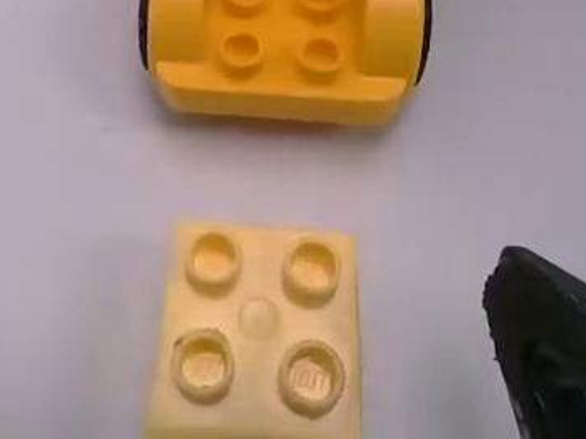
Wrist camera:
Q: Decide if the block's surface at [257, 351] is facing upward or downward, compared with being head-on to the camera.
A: up
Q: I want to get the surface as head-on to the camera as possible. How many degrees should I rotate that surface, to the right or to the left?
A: turn it left by 4°
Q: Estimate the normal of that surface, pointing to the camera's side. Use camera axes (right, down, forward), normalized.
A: x=0.12, y=-0.37, z=-0.92
